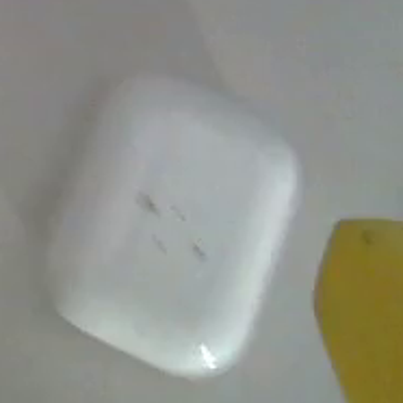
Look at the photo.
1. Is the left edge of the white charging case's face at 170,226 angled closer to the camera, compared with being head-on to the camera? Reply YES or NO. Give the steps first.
Normal (right, down, forward): (0.19, -0.10, -0.98)
Result: YES
